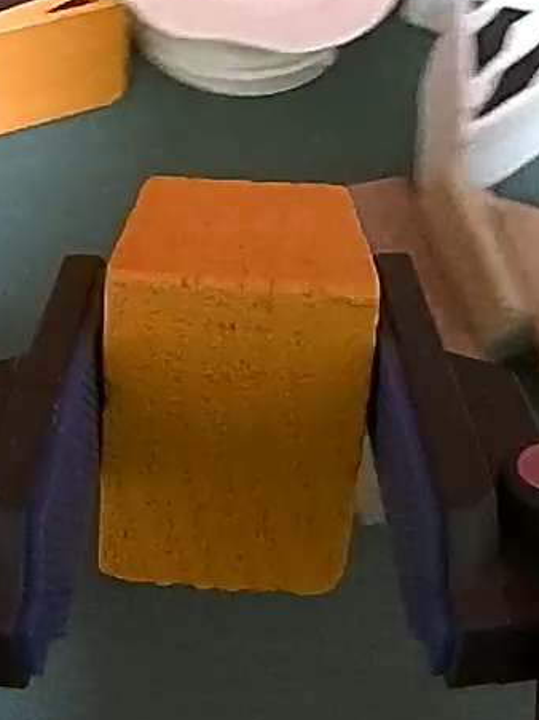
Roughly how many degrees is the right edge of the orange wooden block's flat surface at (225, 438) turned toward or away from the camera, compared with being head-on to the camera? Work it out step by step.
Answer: Normal (right, down, forward): x=-0.02, y=0.47, z=-0.89
Result: 4 deg toward.
